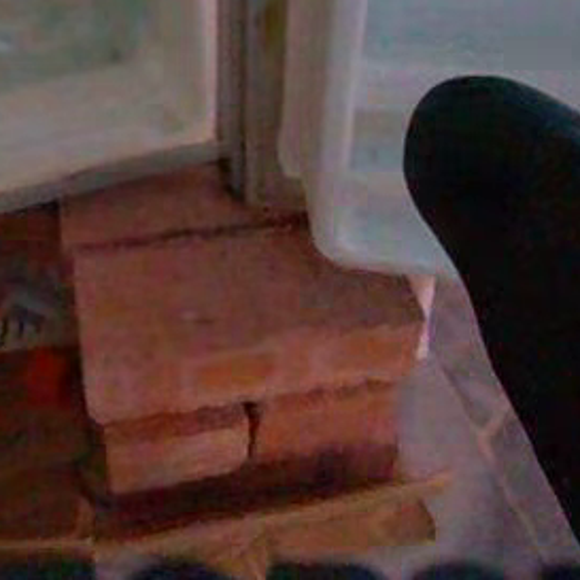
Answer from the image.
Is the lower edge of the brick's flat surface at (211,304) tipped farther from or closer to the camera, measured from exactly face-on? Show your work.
Normal (right, down, forward): (0.07, -0.52, -0.85)
Result: closer
